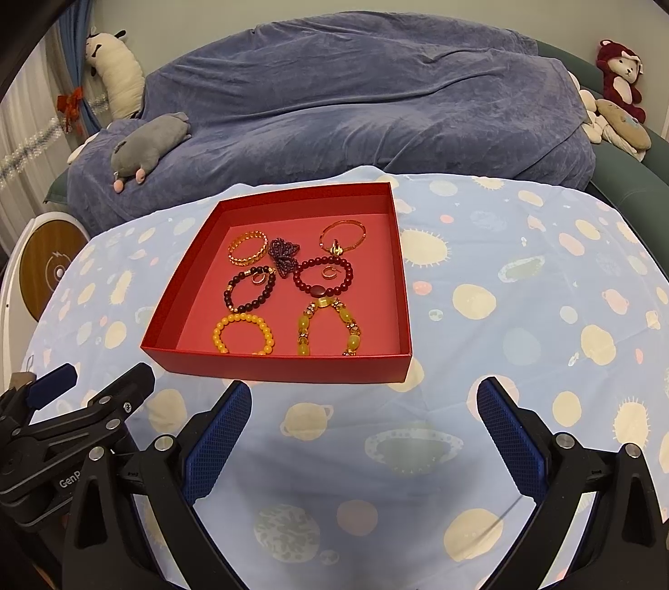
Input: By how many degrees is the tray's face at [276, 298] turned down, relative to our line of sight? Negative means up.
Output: -41
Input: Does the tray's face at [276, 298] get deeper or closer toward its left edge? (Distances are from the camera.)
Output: deeper
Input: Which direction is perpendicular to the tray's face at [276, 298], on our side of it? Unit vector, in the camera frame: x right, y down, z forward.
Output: (-0.13, -0.63, -0.76)
